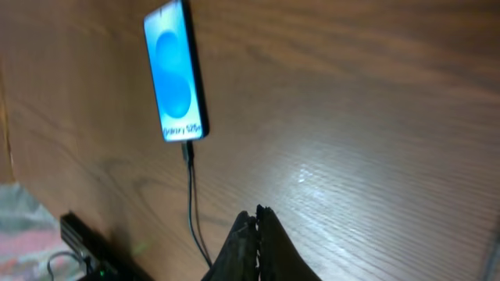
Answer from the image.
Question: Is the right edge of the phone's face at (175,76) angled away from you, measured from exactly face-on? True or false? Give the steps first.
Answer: Normal (right, down, forward): (-0.55, 0.17, -0.82)
Result: False

